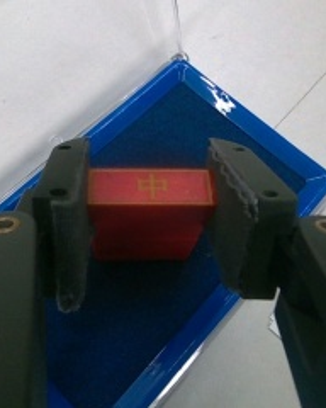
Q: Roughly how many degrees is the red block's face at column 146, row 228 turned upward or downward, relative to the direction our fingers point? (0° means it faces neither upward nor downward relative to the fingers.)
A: Down by 34°
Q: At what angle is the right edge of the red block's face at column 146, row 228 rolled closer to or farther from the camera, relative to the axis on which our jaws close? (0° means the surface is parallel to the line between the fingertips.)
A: Farther by 2°
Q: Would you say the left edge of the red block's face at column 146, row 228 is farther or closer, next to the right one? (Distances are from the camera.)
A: Closer
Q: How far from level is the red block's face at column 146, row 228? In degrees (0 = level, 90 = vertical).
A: 73°
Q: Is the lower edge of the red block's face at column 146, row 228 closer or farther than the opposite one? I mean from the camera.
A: Farther
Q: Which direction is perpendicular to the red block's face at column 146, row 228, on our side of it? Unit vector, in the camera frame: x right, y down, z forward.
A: x=0.11, y=0.79, z=-0.61
